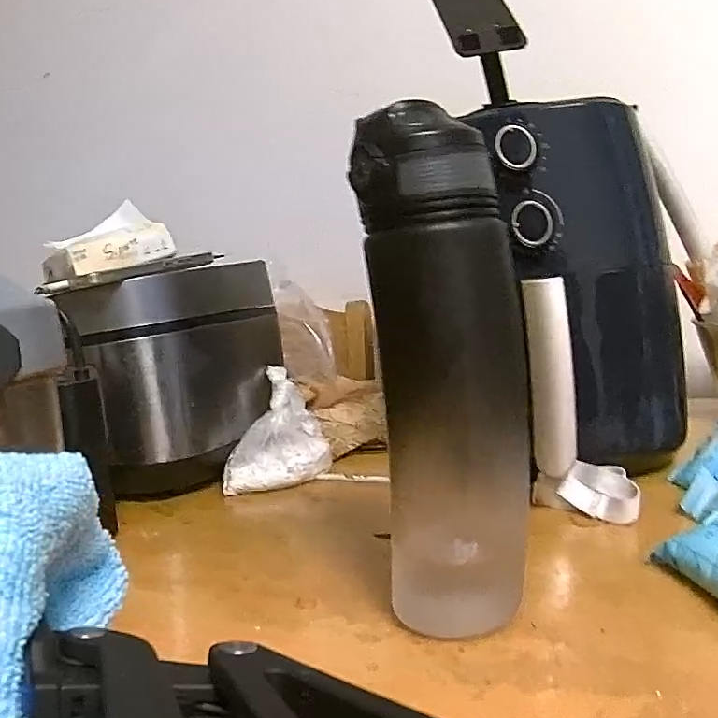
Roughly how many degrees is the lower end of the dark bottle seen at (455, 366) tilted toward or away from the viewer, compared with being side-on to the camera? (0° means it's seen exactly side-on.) 9° away from the viewer
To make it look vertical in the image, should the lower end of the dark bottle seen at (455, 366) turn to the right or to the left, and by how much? turn it 5° to the left
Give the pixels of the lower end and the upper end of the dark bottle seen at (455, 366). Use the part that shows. (452, 637) and (409, 99)
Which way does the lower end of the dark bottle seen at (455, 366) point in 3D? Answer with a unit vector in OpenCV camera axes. x=0.10, y=0.99, z=0.11
